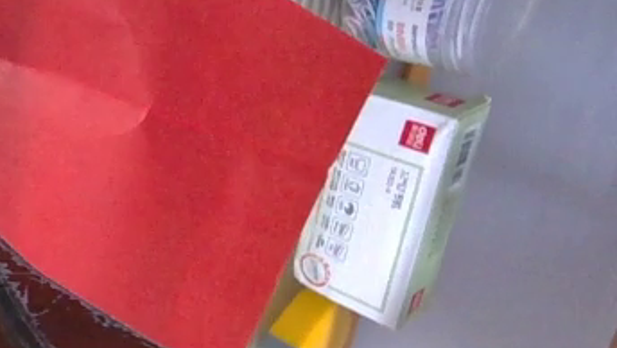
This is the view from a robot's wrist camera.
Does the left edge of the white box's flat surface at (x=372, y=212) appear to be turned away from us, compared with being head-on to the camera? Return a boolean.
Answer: true
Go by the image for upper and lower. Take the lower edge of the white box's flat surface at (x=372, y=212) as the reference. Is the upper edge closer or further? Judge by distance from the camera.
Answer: closer
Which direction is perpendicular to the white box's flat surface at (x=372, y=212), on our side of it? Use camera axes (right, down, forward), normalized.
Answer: (-0.49, 0.25, -0.84)
